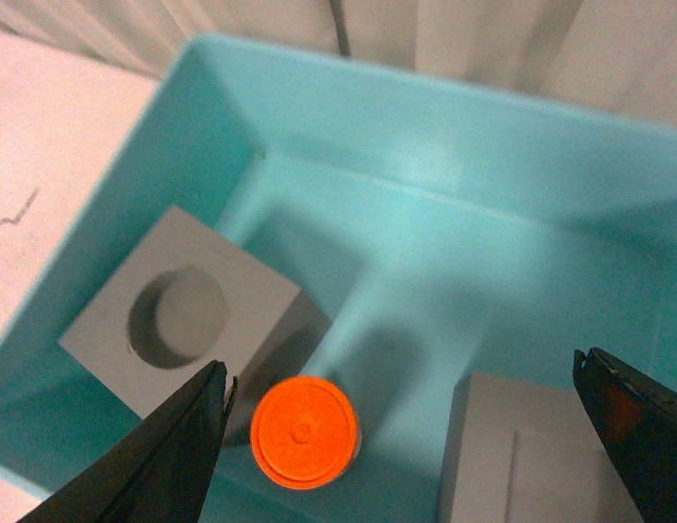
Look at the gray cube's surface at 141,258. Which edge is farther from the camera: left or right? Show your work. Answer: Normal (right, down, forward): (-0.15, -0.36, -0.92)
Result: the left edge
